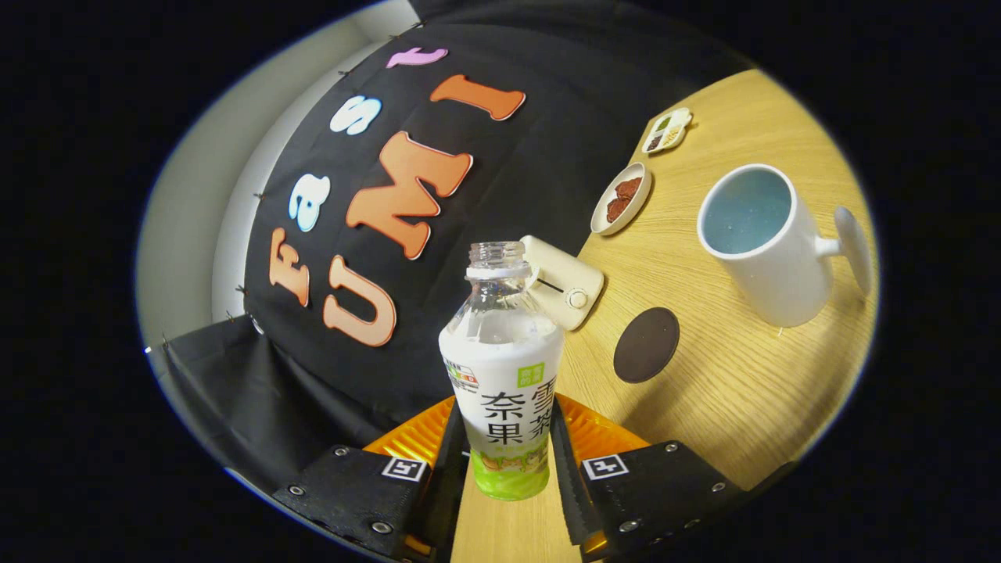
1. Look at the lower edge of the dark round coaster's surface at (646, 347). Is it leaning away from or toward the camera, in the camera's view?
Toward.
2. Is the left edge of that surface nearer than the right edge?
No.
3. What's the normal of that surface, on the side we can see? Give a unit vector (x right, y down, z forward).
(-0.88, -0.47, -0.09)
